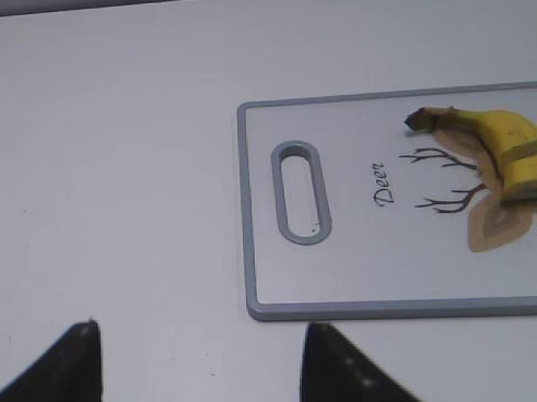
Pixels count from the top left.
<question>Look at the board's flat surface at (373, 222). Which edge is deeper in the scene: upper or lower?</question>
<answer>upper</answer>
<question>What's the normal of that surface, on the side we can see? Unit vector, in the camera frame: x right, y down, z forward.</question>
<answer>[0.00, -0.66, -0.75]</answer>
